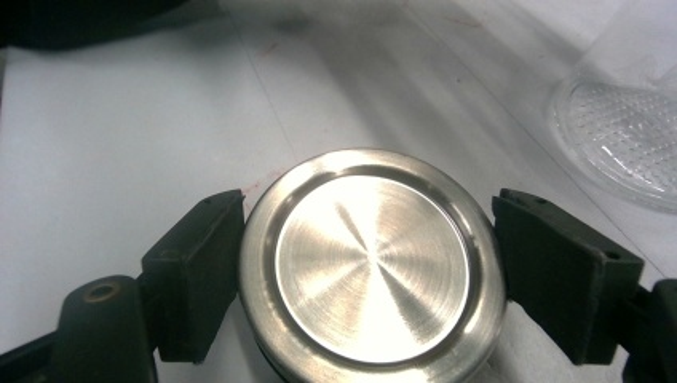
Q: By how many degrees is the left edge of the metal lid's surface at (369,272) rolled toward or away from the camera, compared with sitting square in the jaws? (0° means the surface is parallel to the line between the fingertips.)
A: 0°.
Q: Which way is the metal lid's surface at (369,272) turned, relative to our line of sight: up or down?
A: Up.
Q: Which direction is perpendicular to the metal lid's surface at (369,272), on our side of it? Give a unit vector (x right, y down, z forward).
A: x=0.01, y=-0.50, z=-0.86
